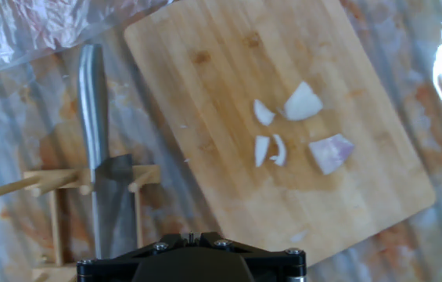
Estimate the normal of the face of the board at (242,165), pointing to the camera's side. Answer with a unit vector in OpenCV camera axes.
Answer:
[0.05, 0.01, -1.00]
